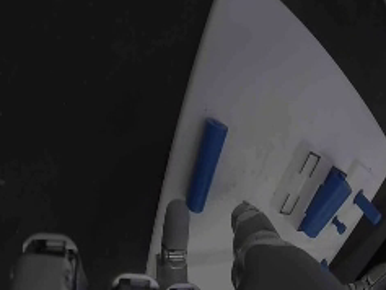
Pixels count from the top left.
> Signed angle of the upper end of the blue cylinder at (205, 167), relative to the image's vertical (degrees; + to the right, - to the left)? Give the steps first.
Ends: upper (218, 121); lower (193, 211)
Result: 16
